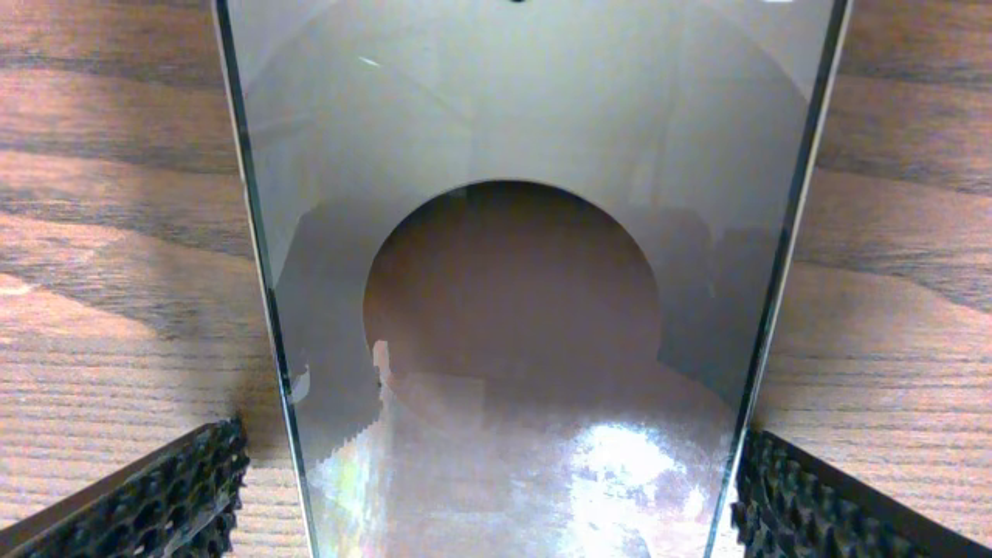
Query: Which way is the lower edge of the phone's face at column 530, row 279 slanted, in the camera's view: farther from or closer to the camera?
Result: Farther
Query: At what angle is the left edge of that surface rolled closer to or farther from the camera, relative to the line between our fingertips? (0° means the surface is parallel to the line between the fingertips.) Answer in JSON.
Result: {"direction": "farther", "degrees": 2}
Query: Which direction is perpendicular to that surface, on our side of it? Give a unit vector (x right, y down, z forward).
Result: x=-0.04, y=0.36, z=-0.93
